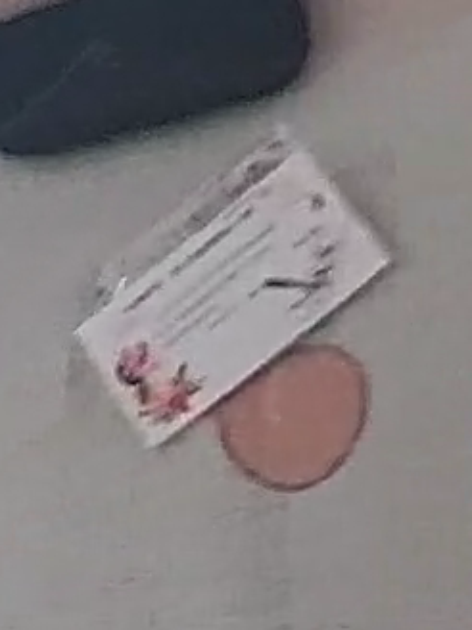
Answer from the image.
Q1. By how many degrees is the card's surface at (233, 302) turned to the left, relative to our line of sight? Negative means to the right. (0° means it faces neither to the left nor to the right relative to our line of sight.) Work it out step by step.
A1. Normal (right, down, forward): [-0.33, -0.14, -0.94]
Result: 19

